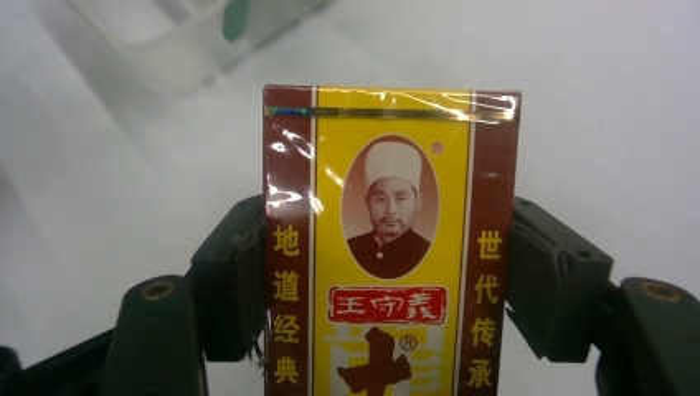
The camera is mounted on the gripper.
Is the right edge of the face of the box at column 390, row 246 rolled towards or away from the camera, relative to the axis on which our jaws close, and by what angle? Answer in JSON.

{"direction": "none", "degrees": 0}

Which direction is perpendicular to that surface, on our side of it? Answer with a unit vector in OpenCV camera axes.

[0.00, 0.07, -1.00]

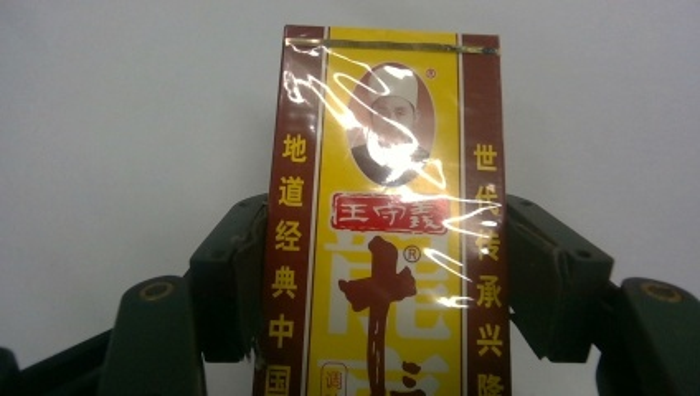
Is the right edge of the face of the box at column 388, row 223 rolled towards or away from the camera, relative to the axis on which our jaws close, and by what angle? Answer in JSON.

{"direction": "towards", "degrees": 1}

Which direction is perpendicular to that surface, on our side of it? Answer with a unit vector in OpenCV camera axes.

[-0.01, -0.18, -0.98]

